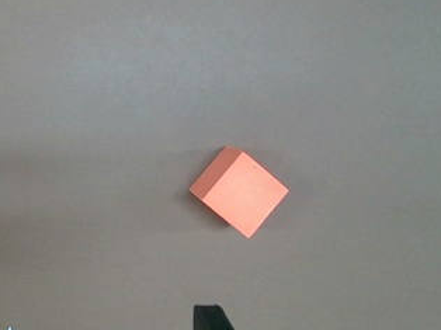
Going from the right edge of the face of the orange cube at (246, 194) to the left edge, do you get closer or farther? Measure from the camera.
Closer
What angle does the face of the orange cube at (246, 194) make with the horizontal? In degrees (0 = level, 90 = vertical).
3°
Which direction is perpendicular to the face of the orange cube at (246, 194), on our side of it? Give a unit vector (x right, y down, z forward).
(0.22, 0.08, -0.97)
